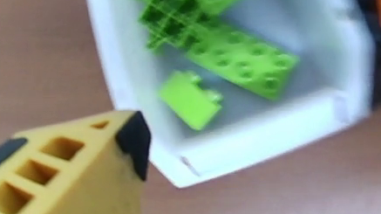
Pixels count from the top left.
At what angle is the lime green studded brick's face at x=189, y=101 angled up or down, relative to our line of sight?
2 deg up
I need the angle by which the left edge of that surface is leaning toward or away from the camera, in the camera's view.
7 deg away
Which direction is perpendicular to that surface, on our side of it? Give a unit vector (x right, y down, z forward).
x=-0.12, y=-0.01, z=-0.99
